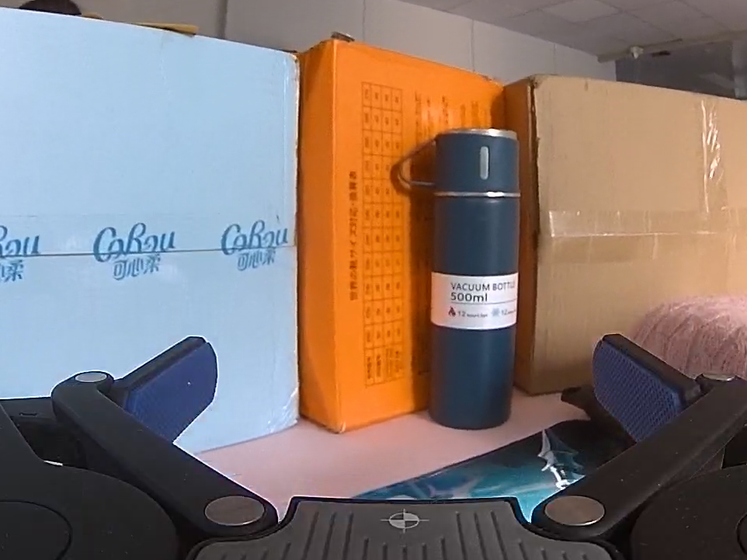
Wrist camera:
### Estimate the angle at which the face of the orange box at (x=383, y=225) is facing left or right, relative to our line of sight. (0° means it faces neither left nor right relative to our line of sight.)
right by 40 degrees

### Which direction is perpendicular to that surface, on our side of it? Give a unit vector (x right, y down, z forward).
[0.63, 0.07, -0.77]

